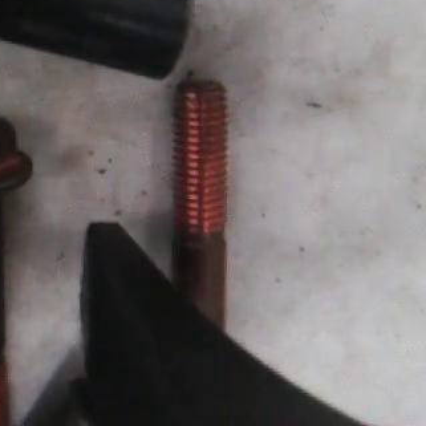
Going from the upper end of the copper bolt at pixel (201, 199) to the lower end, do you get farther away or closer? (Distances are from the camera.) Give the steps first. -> Ends: lower (200, 324); upper (202, 81)
Axis, upper to lower (right, down, forward): (-0.04, 0.94, 0.34)
Result: farther away
